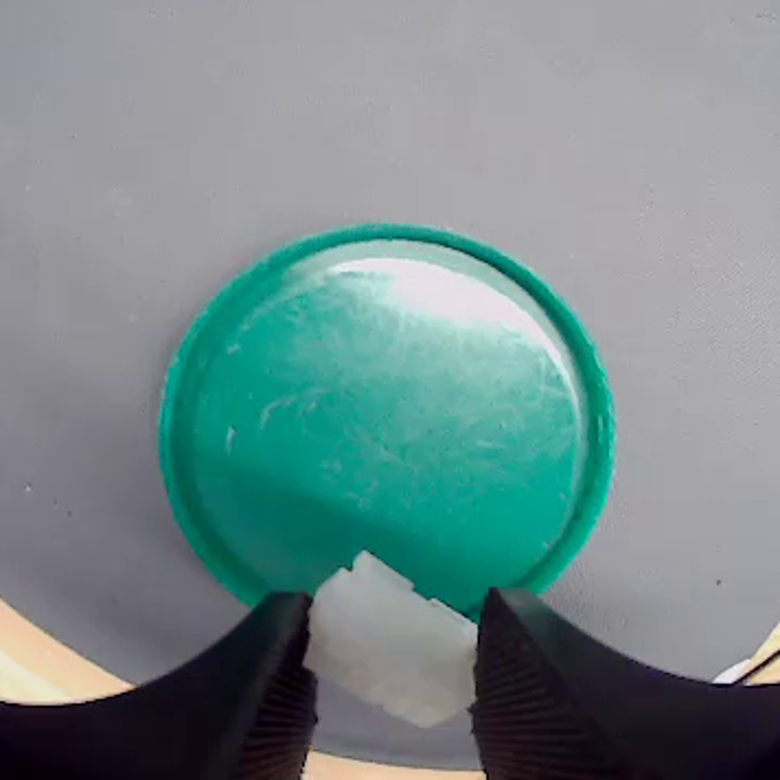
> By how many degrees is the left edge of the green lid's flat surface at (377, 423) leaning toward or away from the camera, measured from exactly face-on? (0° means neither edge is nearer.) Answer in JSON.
{"direction": "toward", "degrees": 1}
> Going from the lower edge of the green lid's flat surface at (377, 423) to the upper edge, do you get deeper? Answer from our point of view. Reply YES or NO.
NO
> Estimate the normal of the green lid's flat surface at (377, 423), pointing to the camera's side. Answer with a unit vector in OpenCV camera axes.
[0.04, 0.20, -0.98]
